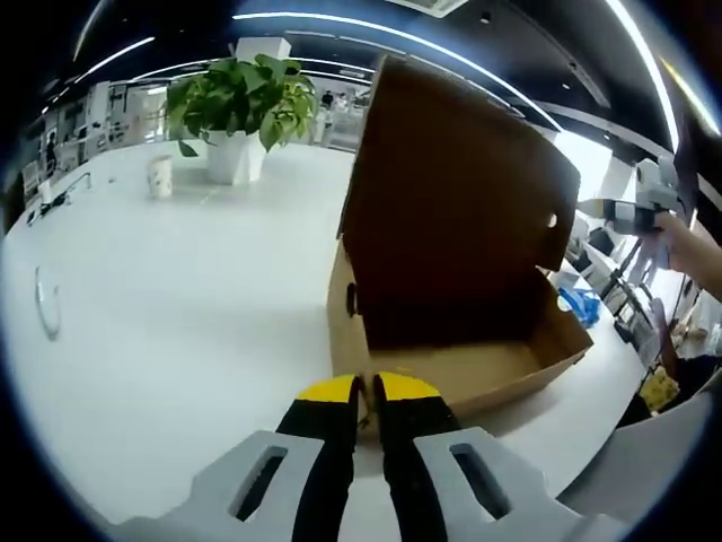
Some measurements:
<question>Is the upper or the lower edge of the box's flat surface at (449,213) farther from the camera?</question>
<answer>The lower edge.</answer>
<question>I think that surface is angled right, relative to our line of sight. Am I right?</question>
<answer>Yes.</answer>
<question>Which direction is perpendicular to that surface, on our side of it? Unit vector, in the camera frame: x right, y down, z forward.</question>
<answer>[0.14, 0.53, -0.84]</answer>
